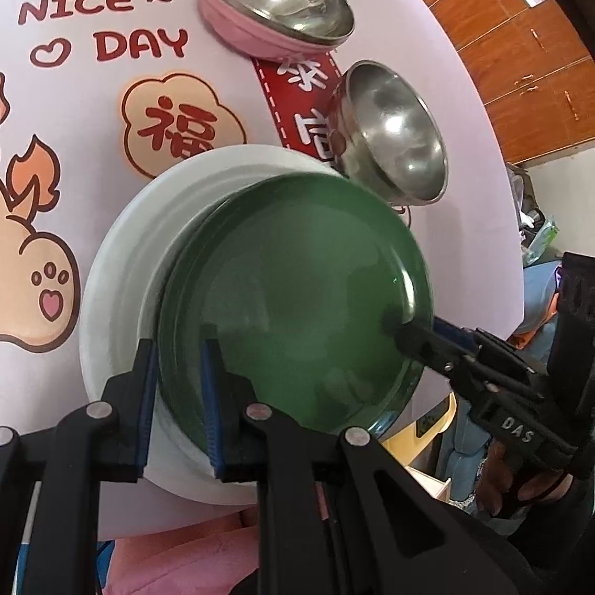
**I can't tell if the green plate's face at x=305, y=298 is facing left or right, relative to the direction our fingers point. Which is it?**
Right

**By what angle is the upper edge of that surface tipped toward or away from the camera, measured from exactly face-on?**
4° toward

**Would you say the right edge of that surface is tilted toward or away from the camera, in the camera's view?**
Away

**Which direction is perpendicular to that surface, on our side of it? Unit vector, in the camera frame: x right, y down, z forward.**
[0.52, 0.05, -0.85]

